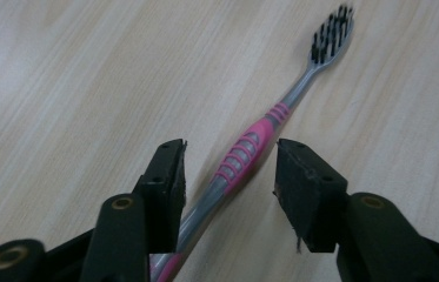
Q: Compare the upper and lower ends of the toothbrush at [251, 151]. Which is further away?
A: The upper end.
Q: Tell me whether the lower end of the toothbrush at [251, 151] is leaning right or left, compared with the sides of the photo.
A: Left.
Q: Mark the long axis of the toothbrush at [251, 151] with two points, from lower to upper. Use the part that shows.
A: [152, 281] and [356, 10]
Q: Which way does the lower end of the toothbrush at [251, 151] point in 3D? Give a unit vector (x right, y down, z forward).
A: x=-0.61, y=0.79, z=-0.13
